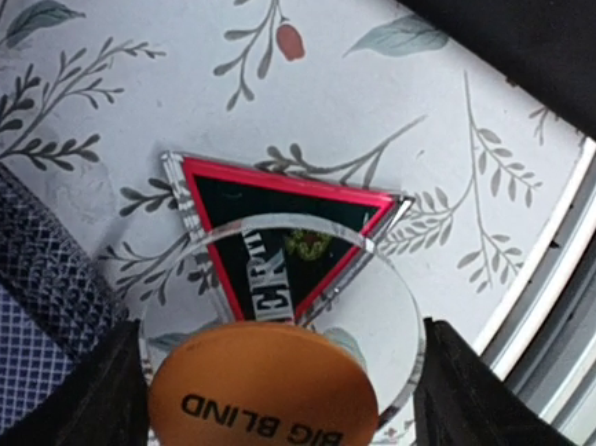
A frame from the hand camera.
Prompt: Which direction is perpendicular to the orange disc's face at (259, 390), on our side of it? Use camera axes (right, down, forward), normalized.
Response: [0.03, 0.20, -0.98]

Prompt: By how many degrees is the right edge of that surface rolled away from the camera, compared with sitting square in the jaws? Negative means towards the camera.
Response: 0

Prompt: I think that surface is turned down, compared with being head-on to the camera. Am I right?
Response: Yes

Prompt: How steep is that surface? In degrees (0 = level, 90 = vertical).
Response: 3 degrees

